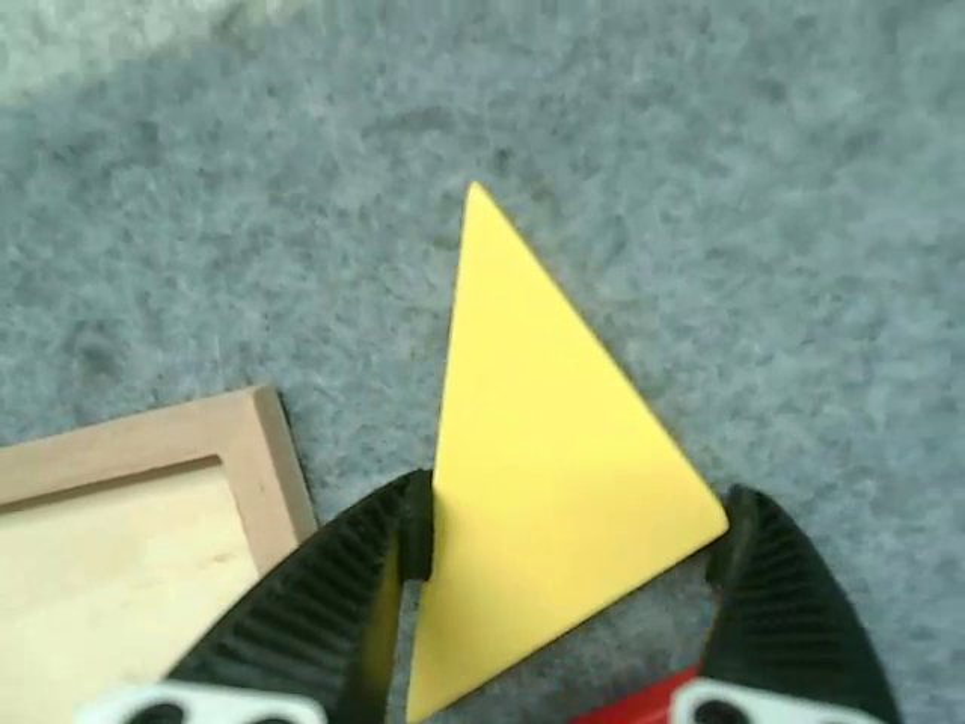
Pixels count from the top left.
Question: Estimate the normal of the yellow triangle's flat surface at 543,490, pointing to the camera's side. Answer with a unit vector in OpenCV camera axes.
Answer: (-0.25, 0.15, -0.96)

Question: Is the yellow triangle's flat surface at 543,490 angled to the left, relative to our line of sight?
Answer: yes

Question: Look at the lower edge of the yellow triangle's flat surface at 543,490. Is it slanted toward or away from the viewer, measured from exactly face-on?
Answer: away

